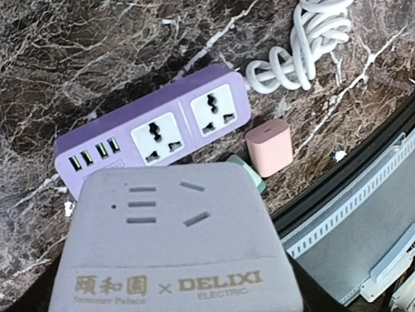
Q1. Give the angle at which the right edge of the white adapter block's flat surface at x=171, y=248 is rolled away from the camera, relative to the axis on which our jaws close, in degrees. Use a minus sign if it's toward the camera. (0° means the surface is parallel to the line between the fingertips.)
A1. 1

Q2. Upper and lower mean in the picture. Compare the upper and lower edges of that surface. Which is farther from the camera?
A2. Upper

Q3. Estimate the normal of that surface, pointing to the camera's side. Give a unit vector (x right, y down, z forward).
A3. (0.05, -0.80, -0.60)

